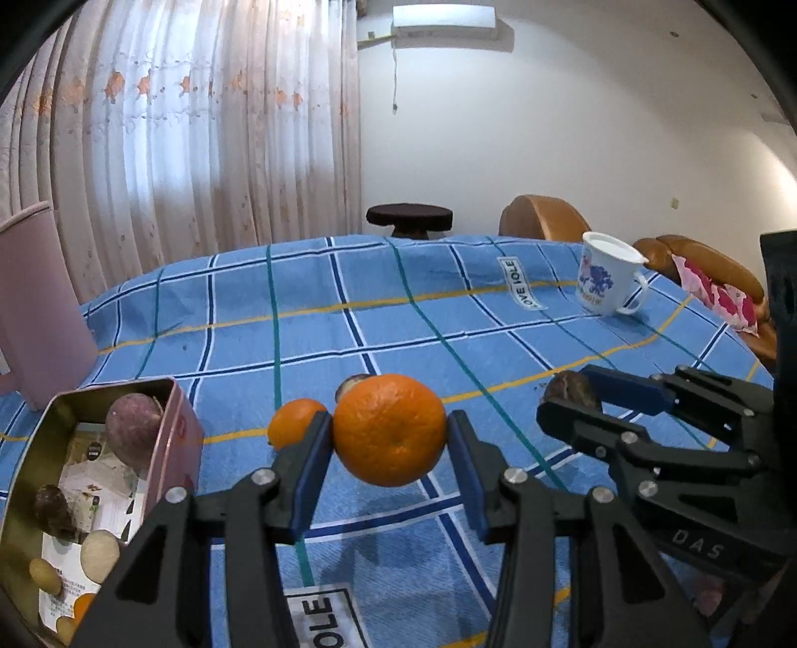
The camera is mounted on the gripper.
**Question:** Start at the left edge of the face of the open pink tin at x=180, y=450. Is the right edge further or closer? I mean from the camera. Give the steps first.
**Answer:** Normal (right, down, forward): x=0.95, y=-0.19, z=0.26
Result: further

